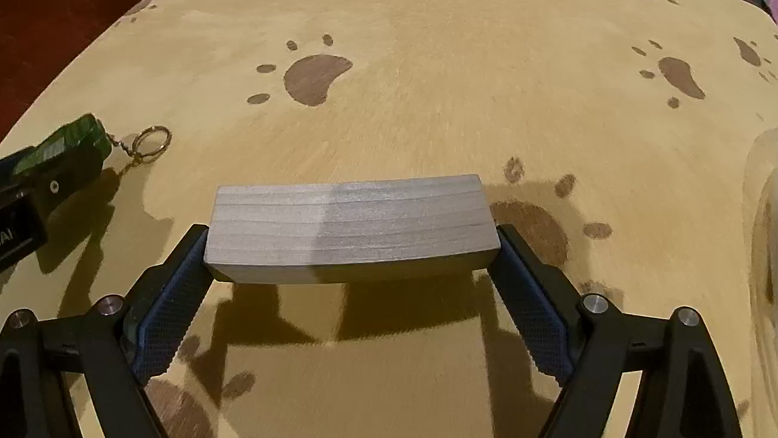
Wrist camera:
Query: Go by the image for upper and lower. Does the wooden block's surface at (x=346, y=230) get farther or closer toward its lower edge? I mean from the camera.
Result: Closer.
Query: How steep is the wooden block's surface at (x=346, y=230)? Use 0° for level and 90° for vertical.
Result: 6 deg.
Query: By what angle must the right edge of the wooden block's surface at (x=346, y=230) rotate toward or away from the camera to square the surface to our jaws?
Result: Turn it away from the camera by 1 deg.
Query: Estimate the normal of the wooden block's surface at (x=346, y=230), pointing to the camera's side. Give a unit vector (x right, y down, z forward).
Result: x=0.06, y=-0.46, z=-0.89
